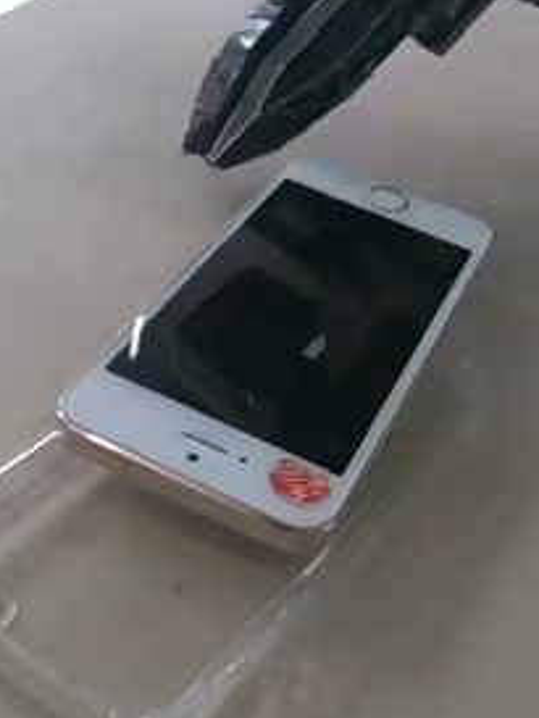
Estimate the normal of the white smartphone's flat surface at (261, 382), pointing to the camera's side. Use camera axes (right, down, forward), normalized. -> (0.11, -0.72, -0.69)
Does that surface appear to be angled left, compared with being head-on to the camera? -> No
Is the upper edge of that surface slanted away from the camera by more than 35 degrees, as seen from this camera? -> Yes
